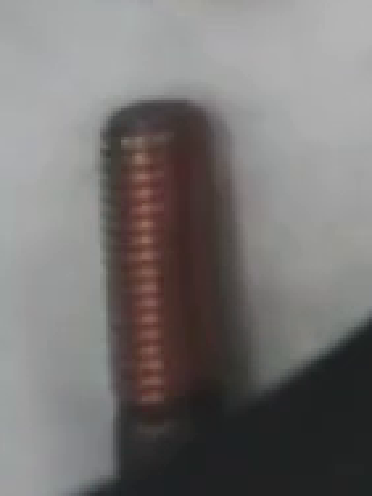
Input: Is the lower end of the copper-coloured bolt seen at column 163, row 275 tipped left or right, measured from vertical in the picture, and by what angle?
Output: Right by 2 deg.
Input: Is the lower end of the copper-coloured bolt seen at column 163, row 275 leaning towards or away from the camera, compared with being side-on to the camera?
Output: Away.
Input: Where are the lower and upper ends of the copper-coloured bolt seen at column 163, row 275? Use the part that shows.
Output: column 171, row 458 and column 157, row 103
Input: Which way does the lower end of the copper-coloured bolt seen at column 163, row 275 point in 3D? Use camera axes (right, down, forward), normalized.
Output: (0.09, 0.93, 0.36)
